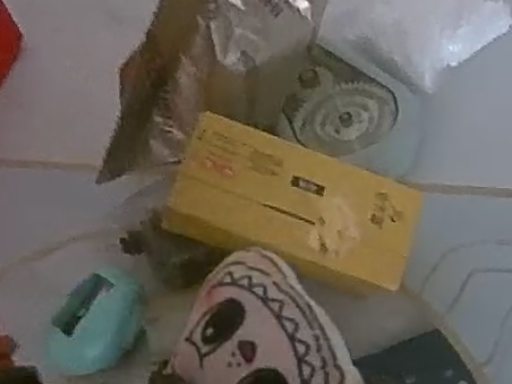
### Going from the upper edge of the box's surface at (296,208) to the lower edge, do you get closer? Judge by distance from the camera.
yes

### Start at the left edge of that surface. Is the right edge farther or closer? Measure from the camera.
farther

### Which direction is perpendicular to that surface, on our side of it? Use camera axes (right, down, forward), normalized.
x=0.13, y=-0.20, z=-0.97

